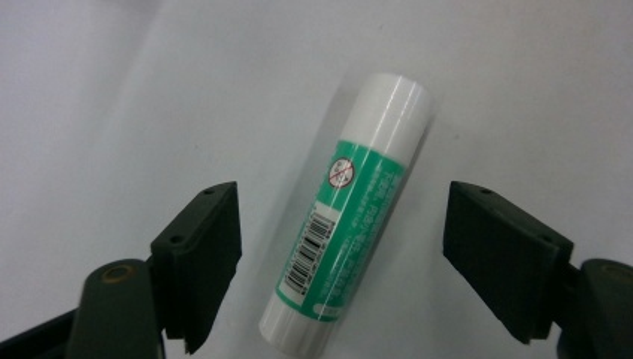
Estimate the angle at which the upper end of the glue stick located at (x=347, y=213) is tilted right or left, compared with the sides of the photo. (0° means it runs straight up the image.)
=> Right by 24°.
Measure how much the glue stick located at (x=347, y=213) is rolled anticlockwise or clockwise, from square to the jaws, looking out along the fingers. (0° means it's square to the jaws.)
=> Clockwise by 25°.
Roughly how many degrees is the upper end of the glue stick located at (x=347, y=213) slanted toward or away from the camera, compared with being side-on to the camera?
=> Toward the camera by 5°.
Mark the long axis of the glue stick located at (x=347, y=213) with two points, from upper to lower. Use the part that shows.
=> (x=407, y=79) and (x=284, y=353)
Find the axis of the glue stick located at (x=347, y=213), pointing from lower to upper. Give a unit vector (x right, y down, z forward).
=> [0.41, -0.91, -0.01]
